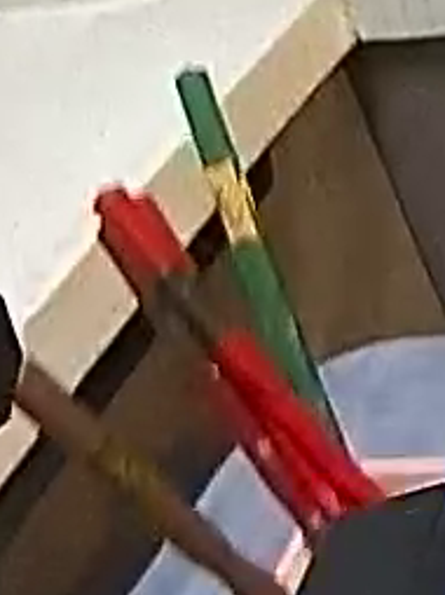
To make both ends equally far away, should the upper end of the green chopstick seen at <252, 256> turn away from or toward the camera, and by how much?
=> Turn it 4° away from the camera.
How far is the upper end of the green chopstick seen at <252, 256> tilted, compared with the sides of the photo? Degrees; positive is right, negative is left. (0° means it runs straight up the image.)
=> -20
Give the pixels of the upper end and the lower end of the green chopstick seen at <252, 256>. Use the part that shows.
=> <187, 68> and <325, 441>
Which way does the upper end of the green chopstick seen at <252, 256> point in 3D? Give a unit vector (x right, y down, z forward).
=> x=-0.35, y=-0.93, z=-0.08
